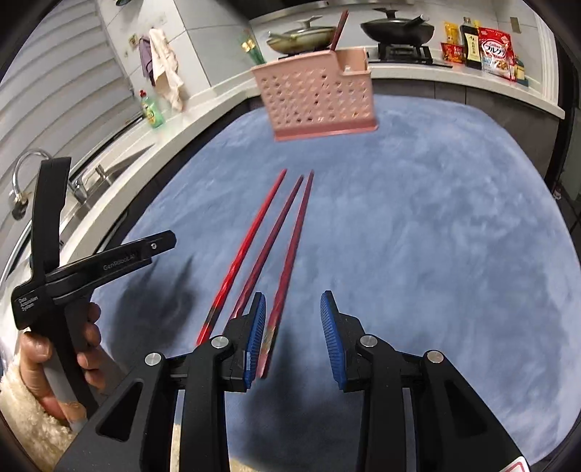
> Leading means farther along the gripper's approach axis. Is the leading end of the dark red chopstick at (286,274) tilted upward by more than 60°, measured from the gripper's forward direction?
No.
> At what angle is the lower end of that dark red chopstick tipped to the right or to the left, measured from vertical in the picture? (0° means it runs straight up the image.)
Left by 14°.
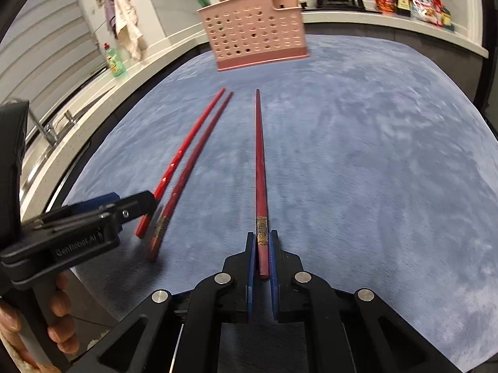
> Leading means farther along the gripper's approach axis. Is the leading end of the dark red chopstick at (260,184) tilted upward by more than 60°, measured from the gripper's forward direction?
No.
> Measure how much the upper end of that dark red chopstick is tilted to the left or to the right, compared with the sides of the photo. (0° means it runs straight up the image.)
Left by 2°.
